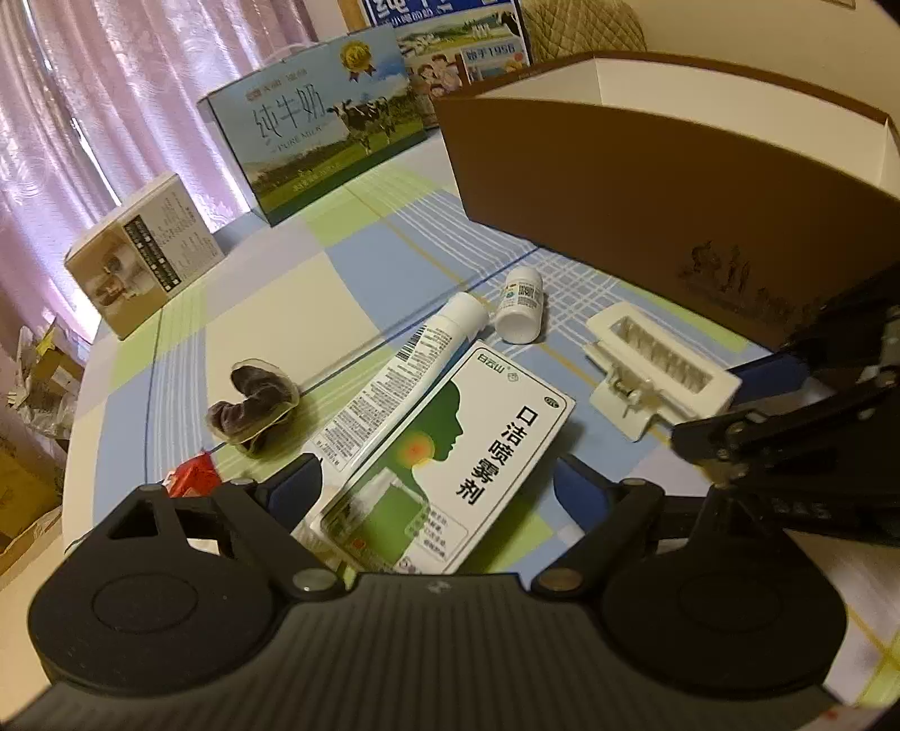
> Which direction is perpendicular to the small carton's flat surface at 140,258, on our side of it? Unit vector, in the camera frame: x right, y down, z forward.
[0.68, 0.42, -0.61]
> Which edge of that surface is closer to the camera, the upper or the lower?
upper
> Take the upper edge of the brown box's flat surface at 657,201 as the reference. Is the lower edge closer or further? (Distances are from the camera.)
further
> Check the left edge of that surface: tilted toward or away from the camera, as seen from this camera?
away
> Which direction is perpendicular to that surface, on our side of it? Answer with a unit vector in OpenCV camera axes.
[-0.74, 0.61, -0.28]
